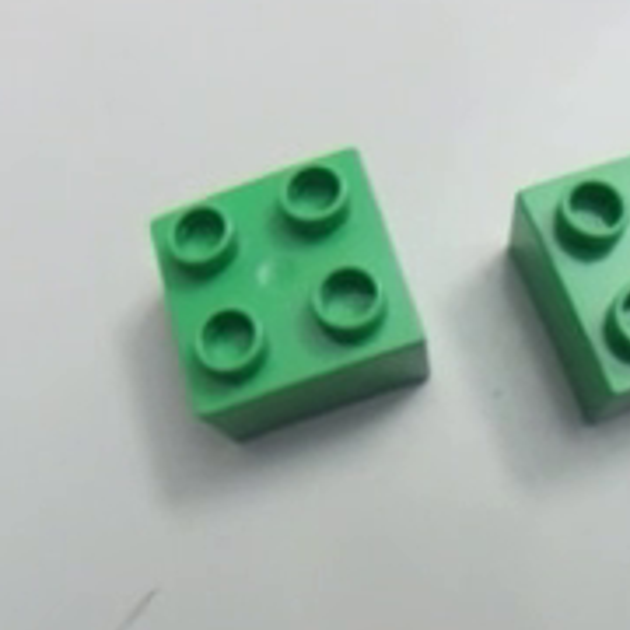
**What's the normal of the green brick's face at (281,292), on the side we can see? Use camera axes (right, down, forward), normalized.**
[-0.14, -0.31, -0.94]

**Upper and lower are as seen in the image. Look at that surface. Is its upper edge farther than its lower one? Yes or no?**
Yes

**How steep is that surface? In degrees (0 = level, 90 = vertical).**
2 degrees

